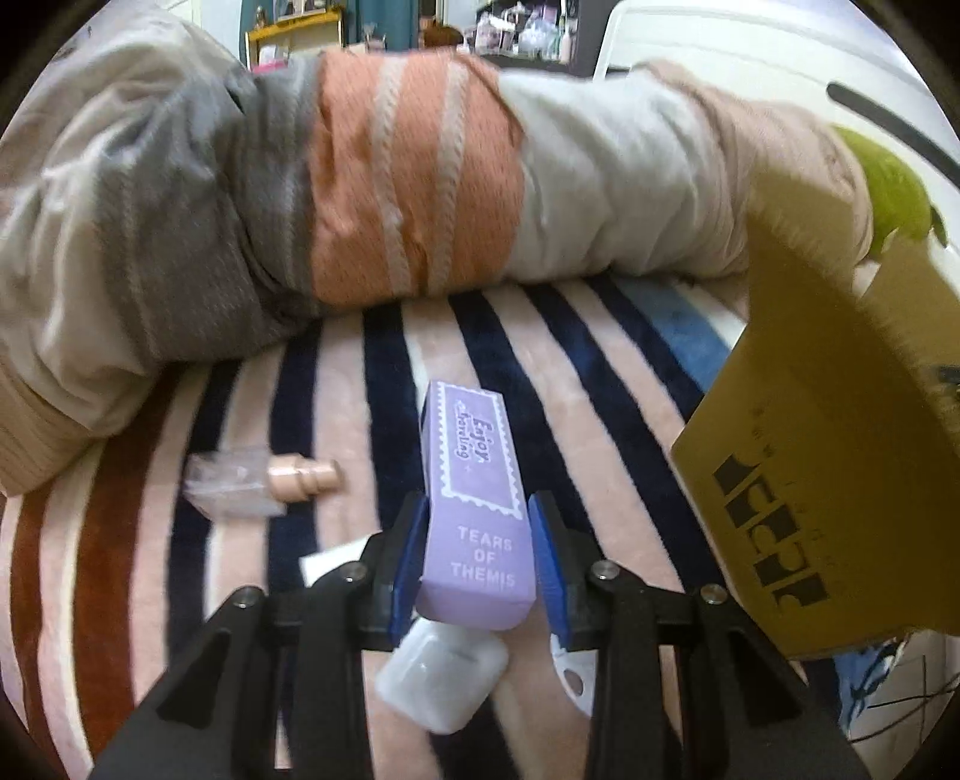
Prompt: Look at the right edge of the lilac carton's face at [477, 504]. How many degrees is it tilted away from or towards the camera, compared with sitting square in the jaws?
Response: Away by 14 degrees.

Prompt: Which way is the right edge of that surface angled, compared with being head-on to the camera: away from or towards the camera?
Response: Away.

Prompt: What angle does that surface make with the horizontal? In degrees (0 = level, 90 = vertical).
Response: 20 degrees.

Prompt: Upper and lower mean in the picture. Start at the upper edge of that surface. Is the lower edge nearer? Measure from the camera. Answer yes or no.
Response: Yes.

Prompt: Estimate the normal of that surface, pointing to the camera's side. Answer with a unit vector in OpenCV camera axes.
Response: (0.26, -0.82, -0.51)

